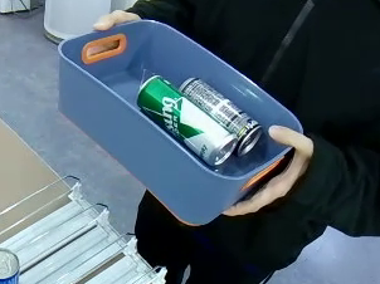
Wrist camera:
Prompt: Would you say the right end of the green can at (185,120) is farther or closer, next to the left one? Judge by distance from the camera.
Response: Closer

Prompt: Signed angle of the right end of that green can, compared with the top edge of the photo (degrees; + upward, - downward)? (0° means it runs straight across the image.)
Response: -40

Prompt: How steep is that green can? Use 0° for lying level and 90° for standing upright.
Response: 2 degrees

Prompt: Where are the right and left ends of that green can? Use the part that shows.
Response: (228,158) and (141,85)

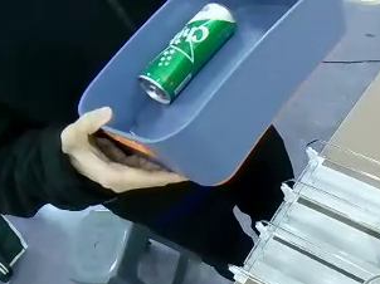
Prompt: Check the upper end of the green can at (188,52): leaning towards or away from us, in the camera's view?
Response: Away

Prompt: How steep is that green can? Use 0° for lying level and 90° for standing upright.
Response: 0 degrees

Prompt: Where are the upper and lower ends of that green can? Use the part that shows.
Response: (230,12) and (149,95)

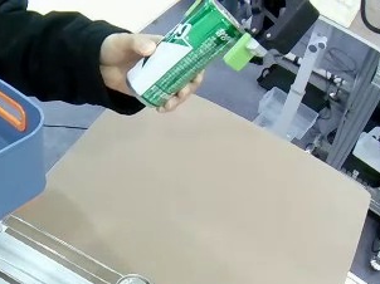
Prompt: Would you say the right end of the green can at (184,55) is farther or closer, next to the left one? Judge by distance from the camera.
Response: Closer

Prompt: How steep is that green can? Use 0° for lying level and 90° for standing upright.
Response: 50 degrees

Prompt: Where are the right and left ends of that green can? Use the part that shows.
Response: (232,16) and (138,95)

